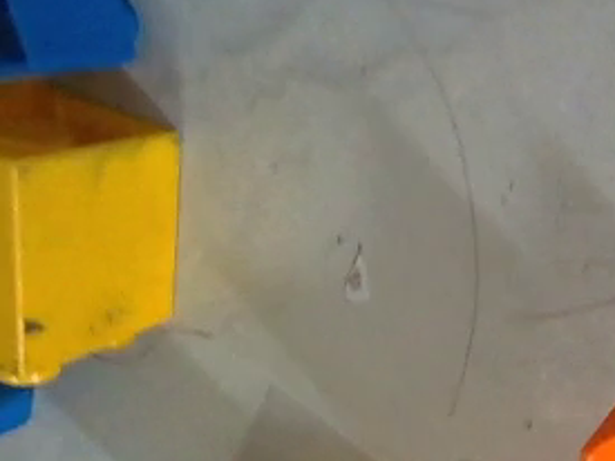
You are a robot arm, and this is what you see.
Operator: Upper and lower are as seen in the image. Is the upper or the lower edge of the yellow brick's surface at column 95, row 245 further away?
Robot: Lower
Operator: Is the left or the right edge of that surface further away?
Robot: Right
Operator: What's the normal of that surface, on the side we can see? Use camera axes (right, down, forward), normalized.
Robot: x=0.79, y=0.31, z=-0.52
